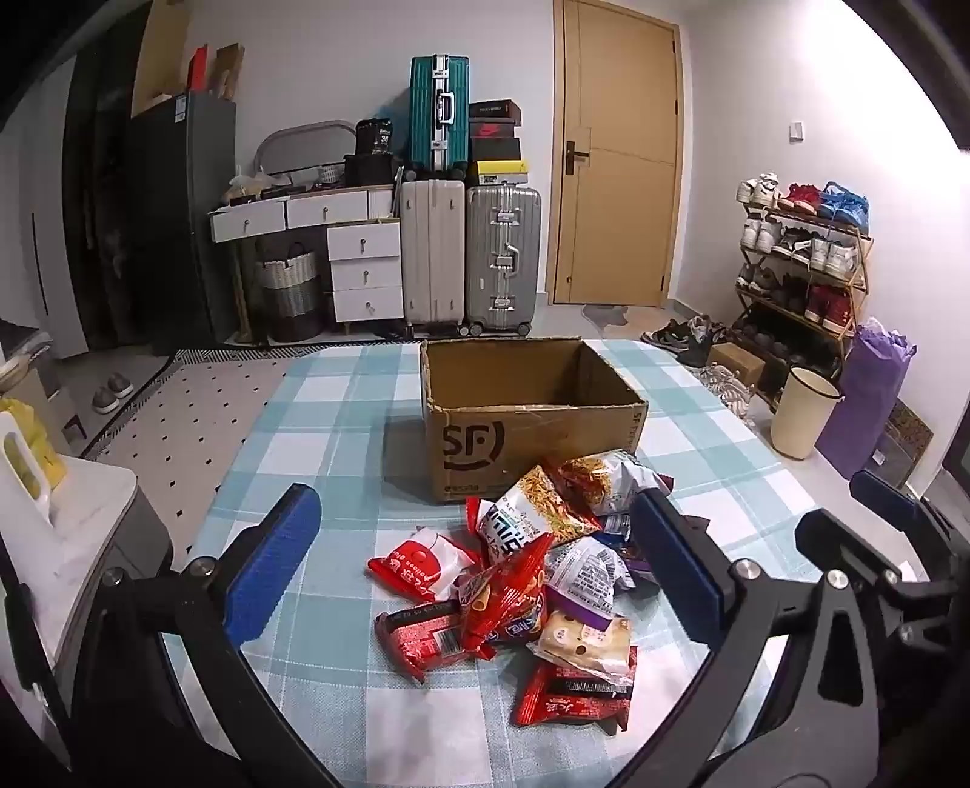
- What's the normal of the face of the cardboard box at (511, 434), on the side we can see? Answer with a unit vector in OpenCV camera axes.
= (0.12, 0.47, -0.87)
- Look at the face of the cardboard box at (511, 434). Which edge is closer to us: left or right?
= left
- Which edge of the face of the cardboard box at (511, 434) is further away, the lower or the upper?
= lower
